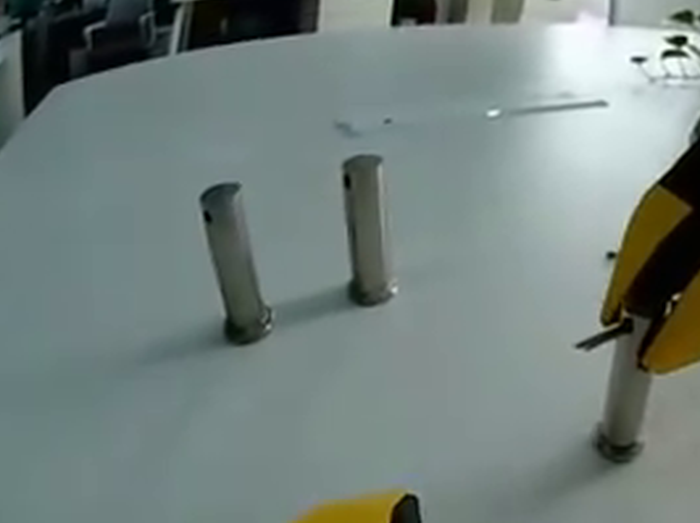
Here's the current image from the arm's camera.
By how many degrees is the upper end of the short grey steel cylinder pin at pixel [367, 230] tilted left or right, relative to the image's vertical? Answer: Left by 6 deg.
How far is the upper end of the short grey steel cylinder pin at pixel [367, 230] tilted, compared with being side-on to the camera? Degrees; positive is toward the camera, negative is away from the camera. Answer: 28
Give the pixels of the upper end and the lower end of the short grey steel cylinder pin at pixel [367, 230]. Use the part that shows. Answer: [361, 155] and [376, 305]
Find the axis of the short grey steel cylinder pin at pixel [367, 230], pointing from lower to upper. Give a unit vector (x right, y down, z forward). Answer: x=-0.13, y=-0.86, z=-0.50
